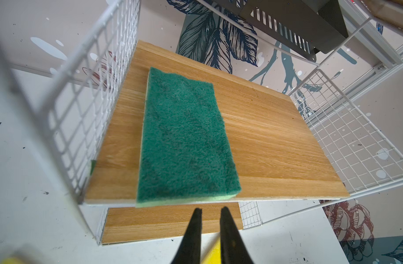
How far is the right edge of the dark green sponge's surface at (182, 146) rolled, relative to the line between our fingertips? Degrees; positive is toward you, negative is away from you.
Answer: -22
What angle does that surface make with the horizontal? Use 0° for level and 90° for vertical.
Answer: 2 degrees
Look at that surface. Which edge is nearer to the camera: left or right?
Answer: left
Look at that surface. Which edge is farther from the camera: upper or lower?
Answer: upper
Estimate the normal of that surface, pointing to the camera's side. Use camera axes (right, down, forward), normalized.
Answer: x=0.34, y=-0.56, z=-0.75
